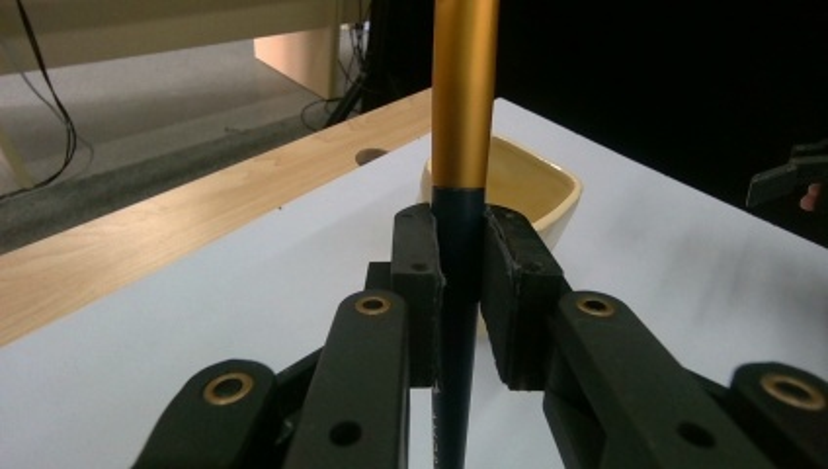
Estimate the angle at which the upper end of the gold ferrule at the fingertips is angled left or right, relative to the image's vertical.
4° right
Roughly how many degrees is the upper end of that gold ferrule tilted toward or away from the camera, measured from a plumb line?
21° away
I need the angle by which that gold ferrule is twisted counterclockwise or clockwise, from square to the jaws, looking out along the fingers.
2° clockwise
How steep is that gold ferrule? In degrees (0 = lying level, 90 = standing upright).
67°
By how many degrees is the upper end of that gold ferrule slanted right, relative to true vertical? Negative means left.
-12
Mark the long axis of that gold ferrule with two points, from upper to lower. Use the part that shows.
(470, 0) and (457, 187)
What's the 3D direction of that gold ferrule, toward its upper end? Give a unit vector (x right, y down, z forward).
(0.04, -0.94, -0.35)
